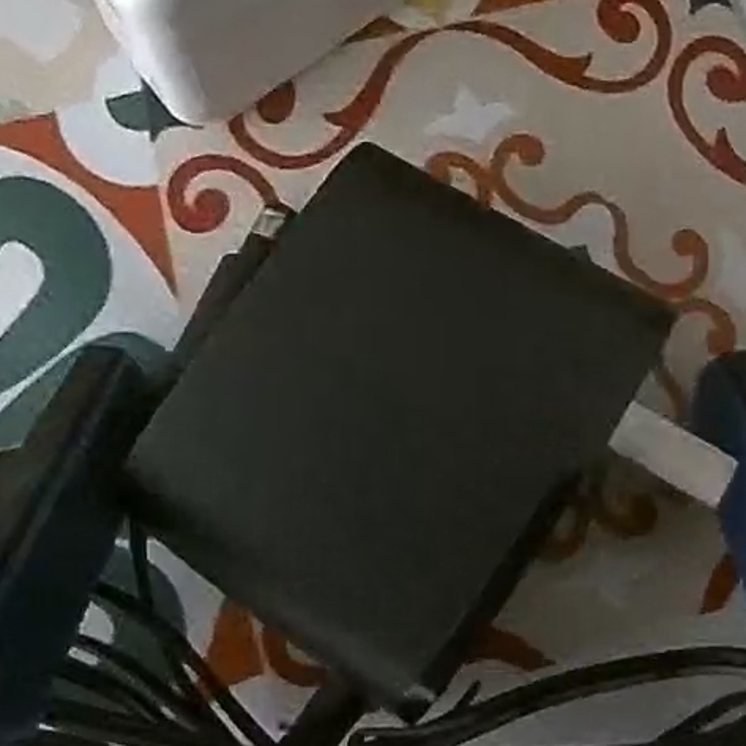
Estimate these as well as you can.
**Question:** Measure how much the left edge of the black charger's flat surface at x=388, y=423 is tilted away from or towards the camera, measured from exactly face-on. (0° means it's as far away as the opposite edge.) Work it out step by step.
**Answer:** Normal (right, down, forward): (-0.10, -0.15, -0.98)
Result: away from the camera by 5°

